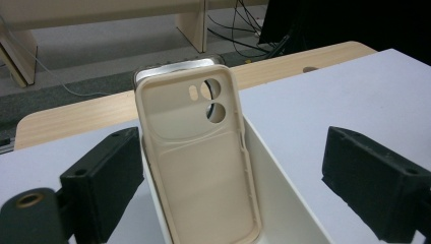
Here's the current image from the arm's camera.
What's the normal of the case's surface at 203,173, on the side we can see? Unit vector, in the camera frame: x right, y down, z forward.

(0.32, 0.11, -0.94)

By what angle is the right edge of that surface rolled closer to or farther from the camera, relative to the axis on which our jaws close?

farther from the camera by 19 degrees

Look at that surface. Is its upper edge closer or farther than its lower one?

closer

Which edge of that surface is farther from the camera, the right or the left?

the right edge

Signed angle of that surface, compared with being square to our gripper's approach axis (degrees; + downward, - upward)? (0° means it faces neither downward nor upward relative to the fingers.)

-11

